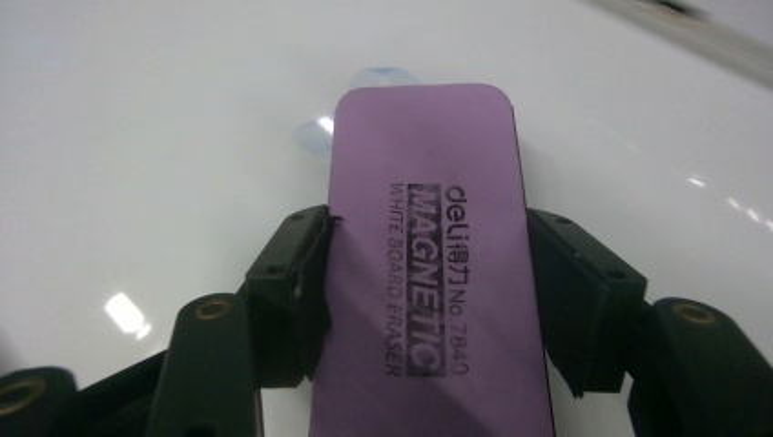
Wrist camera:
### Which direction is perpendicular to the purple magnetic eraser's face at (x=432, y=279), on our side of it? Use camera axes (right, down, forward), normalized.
(-0.08, -0.32, -0.94)

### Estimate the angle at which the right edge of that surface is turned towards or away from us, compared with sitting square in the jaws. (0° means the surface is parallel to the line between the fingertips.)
towards by 5°

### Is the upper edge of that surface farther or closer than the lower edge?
farther

